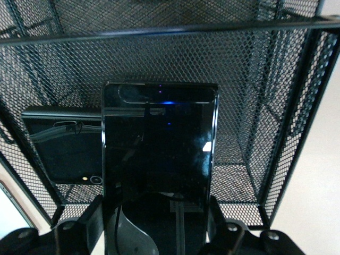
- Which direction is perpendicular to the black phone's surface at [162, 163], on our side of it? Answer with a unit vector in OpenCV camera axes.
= [-0.02, 0.16, -0.99]
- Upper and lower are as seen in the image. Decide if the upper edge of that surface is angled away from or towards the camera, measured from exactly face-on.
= towards
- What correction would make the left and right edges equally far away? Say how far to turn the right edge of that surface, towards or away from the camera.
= turn it 3 deg away from the camera
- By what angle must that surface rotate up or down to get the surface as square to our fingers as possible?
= turn it 3 deg up
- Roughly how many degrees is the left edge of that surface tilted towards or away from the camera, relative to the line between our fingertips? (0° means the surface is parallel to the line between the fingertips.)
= 1 deg away
